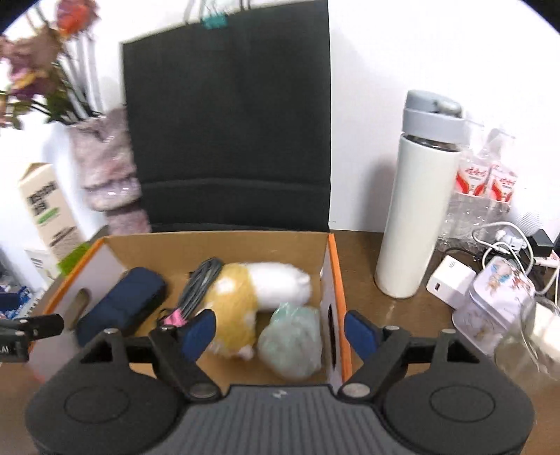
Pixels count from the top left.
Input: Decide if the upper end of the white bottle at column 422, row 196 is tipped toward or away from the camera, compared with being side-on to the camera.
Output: Toward.
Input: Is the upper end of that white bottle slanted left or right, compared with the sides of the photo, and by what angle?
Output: Right by 14°.
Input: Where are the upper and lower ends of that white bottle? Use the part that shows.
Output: column 439, row 94 and column 390, row 297
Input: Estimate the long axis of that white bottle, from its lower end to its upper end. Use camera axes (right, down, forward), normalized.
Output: (-0.03, -0.84, -0.54)
